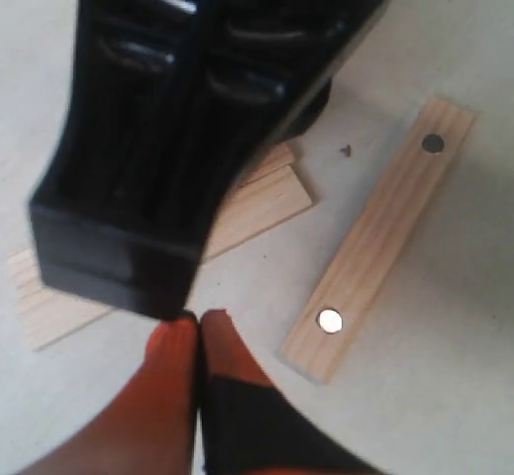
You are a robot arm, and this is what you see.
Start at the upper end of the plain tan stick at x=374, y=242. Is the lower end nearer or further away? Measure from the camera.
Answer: nearer
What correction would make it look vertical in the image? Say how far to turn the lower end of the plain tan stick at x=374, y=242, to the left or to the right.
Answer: turn it right by 30°
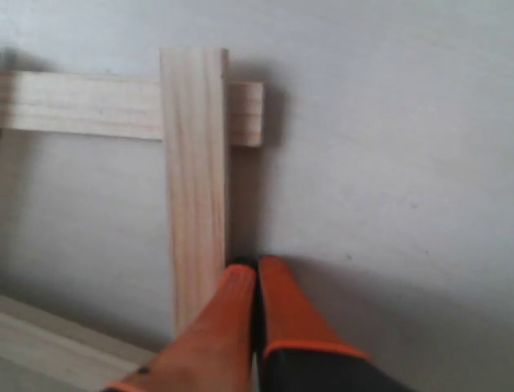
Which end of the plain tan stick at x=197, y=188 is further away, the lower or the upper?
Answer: lower
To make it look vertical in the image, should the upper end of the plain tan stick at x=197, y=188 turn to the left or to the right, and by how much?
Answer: 0°
